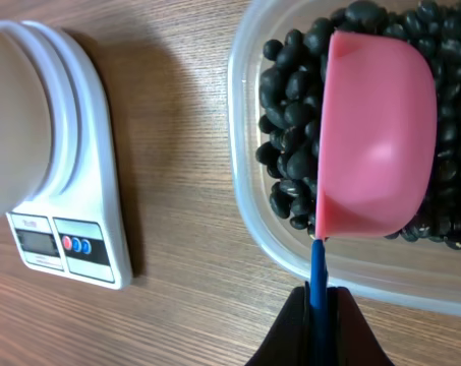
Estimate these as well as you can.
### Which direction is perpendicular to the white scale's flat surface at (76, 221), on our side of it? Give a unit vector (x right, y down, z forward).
[-0.62, 0.25, -0.75]

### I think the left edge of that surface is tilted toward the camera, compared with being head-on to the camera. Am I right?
No

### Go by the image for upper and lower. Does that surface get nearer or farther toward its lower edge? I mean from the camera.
Farther

